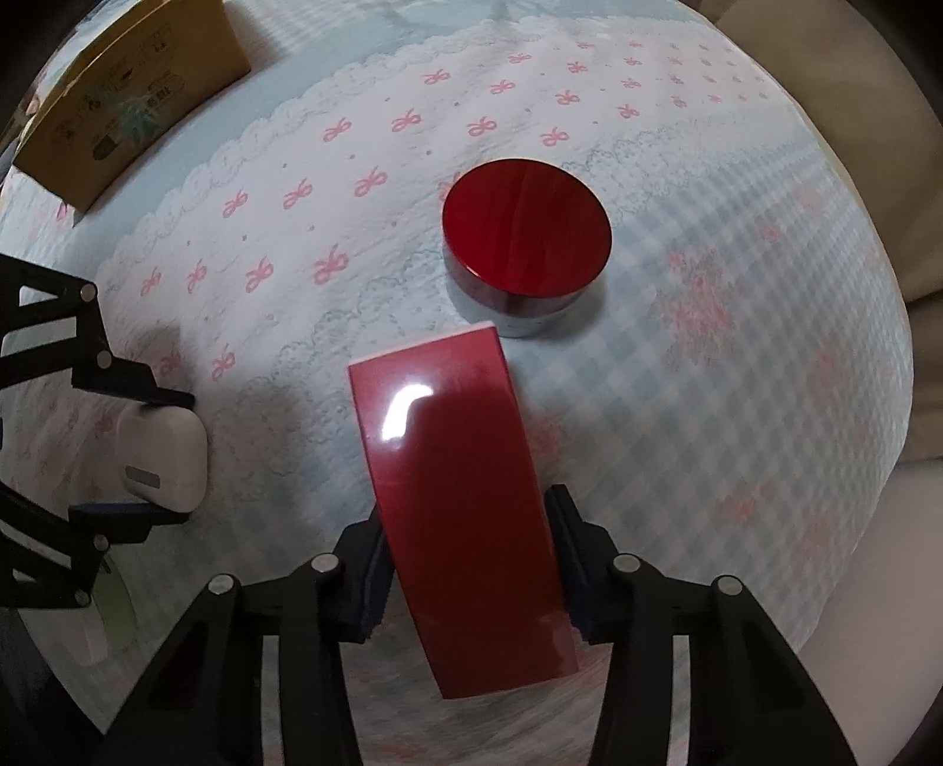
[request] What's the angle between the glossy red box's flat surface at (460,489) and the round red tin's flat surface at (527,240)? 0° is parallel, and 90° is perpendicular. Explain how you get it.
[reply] Normal (right, down, forward): (-0.02, -0.14, -0.99)
Other normal: (0.03, -0.11, -0.99)
Result: 4°
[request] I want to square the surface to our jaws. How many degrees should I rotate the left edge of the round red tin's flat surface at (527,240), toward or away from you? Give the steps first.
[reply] Normal (right, down, forward): (0.03, -0.11, -0.99)
Line between the fingertips: (1.00, 0.00, 0.00)
Result: Turn it away from me by 2°
